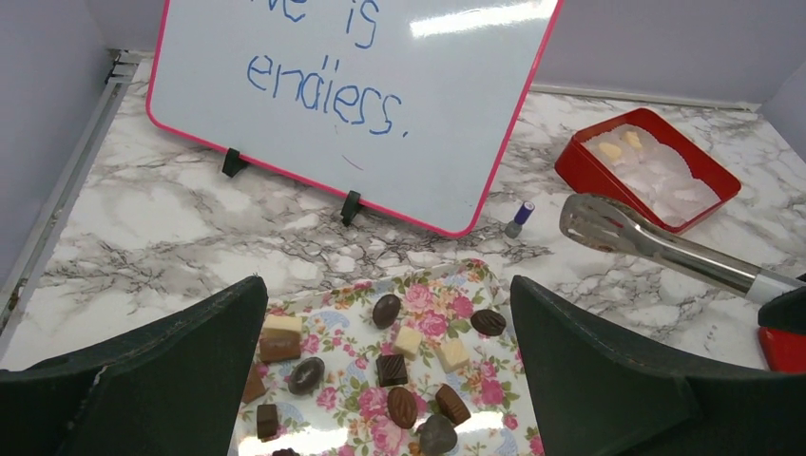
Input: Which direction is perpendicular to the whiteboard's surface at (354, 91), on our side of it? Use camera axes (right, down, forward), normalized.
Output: [-0.17, 0.17, -0.97]
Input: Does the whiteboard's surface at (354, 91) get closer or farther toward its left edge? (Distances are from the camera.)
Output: farther
